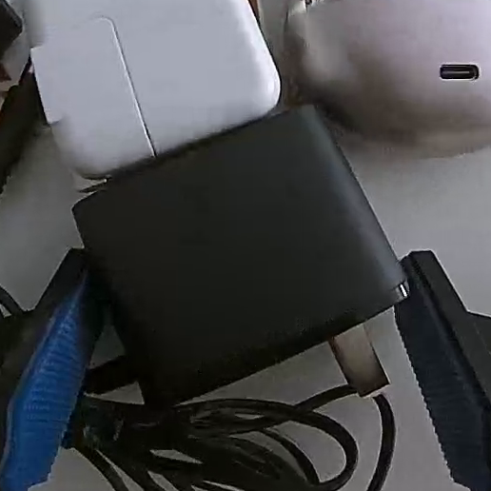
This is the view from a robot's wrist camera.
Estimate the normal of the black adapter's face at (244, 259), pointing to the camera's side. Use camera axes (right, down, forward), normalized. (0.01, 0.01, -1.00)
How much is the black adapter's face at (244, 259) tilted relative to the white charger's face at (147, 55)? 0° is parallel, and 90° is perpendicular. 5°
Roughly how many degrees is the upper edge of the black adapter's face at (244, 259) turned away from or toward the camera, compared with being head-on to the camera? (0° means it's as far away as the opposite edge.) Toward the camera by 2°
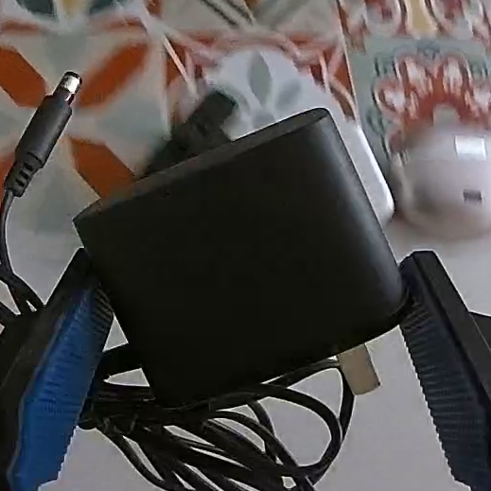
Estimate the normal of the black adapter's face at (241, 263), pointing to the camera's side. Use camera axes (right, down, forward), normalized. (-0.03, 0.13, -0.99)
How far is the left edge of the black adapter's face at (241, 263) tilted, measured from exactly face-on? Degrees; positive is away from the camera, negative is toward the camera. 2
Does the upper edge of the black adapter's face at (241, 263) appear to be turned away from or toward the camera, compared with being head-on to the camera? Toward the camera
